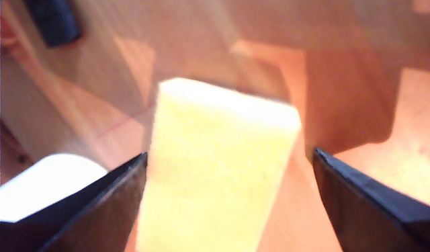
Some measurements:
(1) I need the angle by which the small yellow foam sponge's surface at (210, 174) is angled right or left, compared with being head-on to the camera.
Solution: left by 18 degrees
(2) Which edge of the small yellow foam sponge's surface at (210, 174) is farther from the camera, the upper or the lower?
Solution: the lower edge
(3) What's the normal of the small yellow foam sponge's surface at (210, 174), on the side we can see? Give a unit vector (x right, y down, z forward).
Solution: (-0.25, 0.40, -0.88)
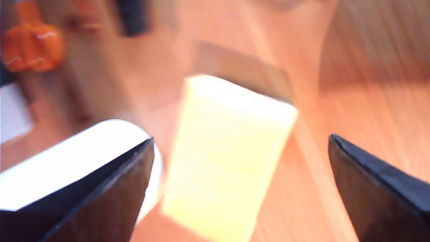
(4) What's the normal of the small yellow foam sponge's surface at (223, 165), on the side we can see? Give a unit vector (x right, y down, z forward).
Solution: (-0.47, 0.37, -0.80)
